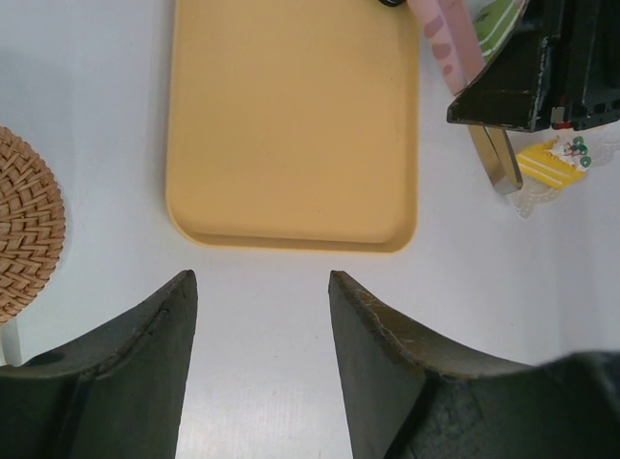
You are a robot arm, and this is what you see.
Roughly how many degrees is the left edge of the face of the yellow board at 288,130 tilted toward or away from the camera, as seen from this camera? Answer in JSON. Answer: {"direction": "toward", "degrees": 27}
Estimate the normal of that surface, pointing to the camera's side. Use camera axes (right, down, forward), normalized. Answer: x=0.49, y=-0.04, z=-0.87
